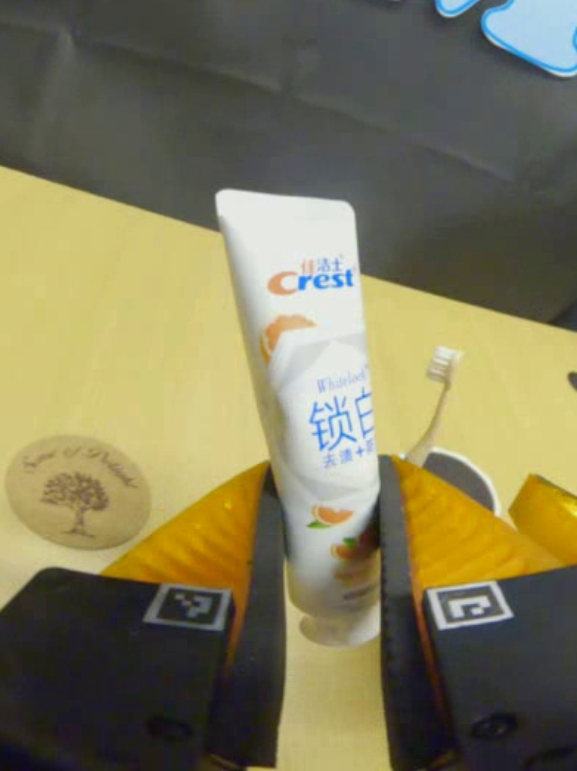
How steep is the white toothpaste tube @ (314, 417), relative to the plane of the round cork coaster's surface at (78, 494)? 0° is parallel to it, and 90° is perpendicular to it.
48 deg.
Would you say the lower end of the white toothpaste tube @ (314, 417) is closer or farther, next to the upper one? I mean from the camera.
Farther.
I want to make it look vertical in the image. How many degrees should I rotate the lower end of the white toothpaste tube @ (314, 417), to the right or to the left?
Turn it 7 deg to the left.
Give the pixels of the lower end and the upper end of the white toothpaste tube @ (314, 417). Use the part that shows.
(346, 644) and (289, 184)
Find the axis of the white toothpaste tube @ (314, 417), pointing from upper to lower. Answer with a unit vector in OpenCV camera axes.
x=0.10, y=0.95, z=0.29
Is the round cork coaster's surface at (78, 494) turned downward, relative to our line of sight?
No.
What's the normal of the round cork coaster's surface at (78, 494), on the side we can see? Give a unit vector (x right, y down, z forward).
x=0.35, y=-0.60, z=-0.72
